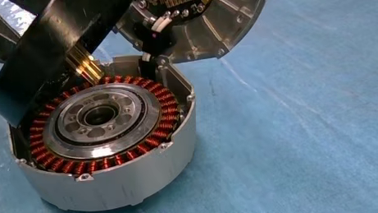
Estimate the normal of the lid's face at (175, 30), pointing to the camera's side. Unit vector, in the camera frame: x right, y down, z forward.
[-0.38, 0.56, -0.74]
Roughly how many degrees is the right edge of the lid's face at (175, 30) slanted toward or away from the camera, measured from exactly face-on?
26 degrees toward
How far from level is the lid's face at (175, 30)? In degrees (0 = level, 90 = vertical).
88 degrees
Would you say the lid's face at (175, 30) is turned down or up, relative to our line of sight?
down
